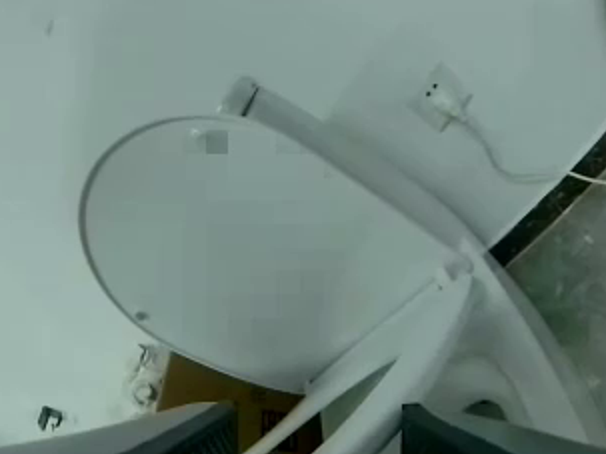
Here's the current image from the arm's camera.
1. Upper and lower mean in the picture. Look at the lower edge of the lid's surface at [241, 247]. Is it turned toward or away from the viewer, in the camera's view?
away
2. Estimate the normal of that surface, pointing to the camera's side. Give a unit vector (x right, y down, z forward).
x=-0.05, y=0.51, z=-0.86
